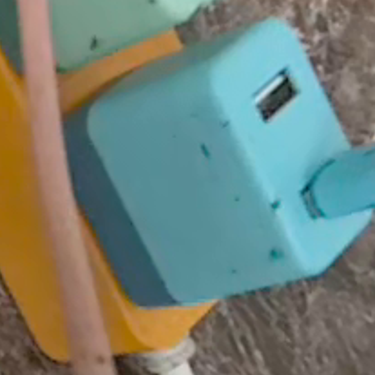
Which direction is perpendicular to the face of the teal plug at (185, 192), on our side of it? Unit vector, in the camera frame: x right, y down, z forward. x=-0.52, y=0.46, z=-0.72
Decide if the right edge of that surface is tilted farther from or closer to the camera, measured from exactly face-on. closer to the camera
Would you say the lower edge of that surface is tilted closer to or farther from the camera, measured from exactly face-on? farther from the camera
